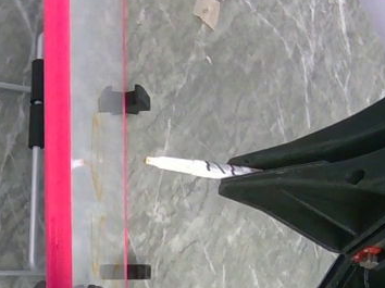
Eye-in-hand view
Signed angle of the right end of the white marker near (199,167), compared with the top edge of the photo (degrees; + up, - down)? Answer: -7
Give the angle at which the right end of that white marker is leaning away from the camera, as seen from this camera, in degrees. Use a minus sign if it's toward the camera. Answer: -8
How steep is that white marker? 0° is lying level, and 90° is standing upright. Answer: 44 deg.
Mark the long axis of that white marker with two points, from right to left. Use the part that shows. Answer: (255,174) and (144,161)
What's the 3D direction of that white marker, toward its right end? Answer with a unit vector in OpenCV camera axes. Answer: x=0.98, y=0.12, z=-0.15
